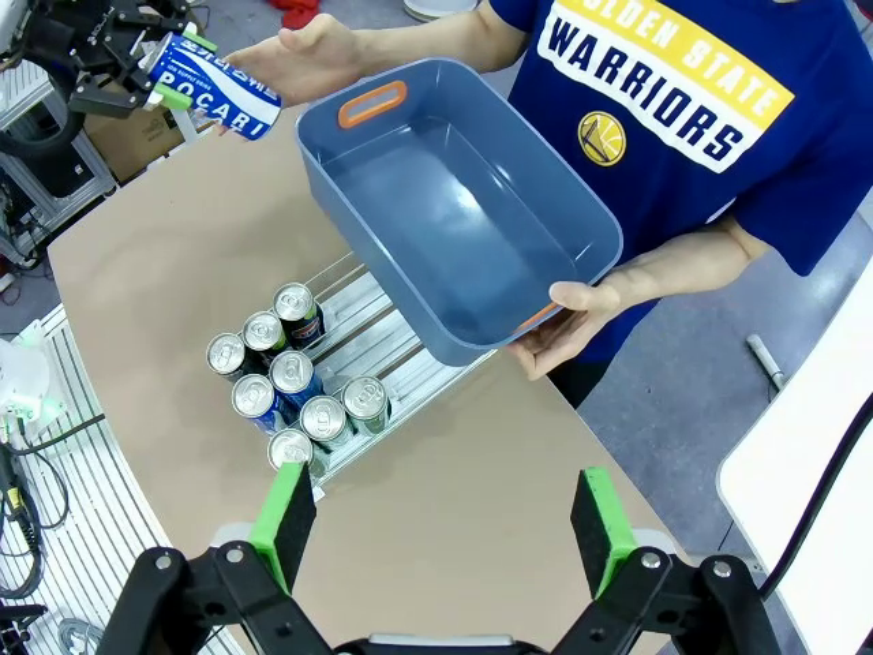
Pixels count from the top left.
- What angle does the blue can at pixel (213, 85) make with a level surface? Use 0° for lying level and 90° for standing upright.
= 53 degrees
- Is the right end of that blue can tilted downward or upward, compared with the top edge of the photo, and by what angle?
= 33 degrees down
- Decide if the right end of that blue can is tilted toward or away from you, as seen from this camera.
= Away
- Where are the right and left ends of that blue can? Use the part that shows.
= (272, 124) and (154, 47)
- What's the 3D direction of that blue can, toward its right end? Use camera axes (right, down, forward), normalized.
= x=0.53, y=0.27, z=0.80
